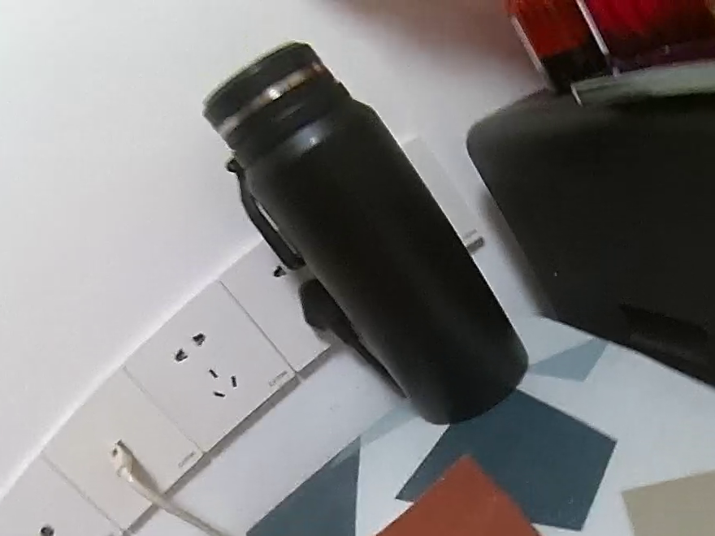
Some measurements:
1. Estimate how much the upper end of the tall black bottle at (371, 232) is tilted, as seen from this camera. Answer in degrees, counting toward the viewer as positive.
12
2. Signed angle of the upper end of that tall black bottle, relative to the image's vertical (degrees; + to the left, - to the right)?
36
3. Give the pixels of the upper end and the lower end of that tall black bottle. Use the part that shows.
(244, 68) and (491, 406)
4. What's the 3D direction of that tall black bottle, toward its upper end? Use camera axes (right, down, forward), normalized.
[-0.57, -0.79, -0.22]
